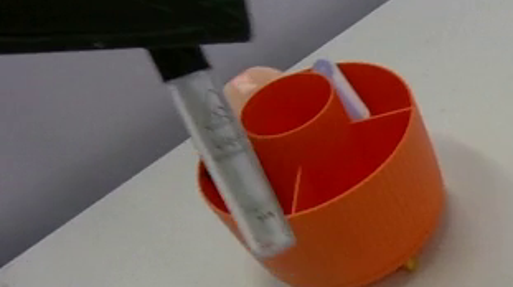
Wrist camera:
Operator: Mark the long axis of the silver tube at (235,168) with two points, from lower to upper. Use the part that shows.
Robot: (279,253) and (186,74)
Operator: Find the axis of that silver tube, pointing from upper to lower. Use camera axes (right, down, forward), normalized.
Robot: [0.39, 0.89, 0.24]
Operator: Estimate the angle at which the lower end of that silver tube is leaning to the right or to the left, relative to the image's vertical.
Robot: right by 27 degrees
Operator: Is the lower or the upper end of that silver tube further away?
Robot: lower
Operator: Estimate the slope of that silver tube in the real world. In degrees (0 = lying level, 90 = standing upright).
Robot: 71 degrees
